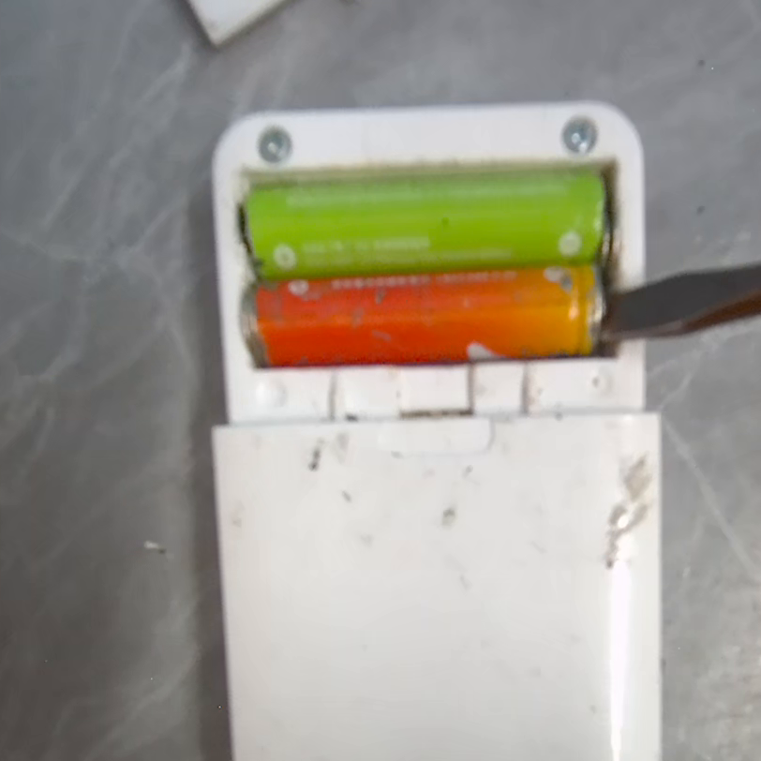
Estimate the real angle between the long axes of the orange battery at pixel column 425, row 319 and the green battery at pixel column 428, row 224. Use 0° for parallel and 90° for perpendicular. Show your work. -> Ends: left column 245, row 332; right column 601, row 307
Axis, right to left (right, down, forward): [-0.99, 0.08, 0.11]
Other ends: right column 608, row 215; left column 245, row 234
Other axis, left to right: [0.99, -0.07, -0.10]
Result: 1°
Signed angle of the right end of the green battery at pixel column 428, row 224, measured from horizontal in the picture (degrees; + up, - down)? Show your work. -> Ends: right column 608, row 215; left column 245, row 234
Result: 3
